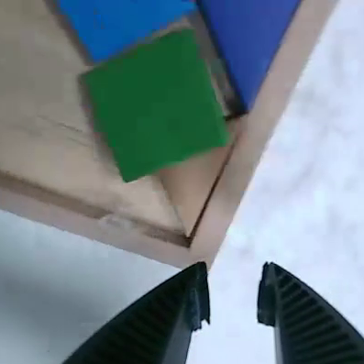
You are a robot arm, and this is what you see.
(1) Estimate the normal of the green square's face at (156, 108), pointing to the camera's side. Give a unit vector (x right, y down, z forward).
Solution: [-0.22, 0.35, -0.91]
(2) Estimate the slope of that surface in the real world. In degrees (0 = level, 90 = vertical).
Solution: 4 degrees
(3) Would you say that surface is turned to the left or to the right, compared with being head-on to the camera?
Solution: left
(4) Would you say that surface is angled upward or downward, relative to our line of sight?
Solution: down
